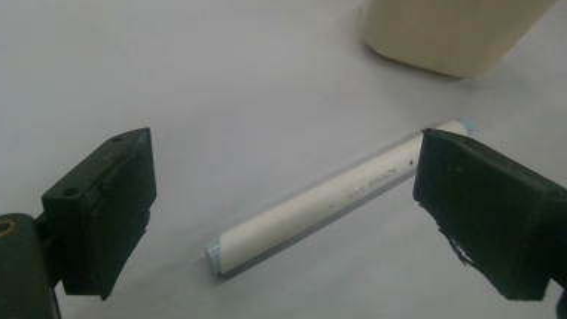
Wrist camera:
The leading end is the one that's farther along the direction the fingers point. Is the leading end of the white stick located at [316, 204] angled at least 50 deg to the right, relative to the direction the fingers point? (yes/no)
Yes.
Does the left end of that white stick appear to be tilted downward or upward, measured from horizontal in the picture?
Downward.
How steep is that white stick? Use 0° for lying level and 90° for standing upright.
1 deg.
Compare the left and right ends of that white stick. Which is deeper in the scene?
The right end.
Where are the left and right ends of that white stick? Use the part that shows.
[210, 260] and [428, 145]
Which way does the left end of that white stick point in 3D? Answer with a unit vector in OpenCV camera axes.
x=-0.82, y=0.36, z=-0.45
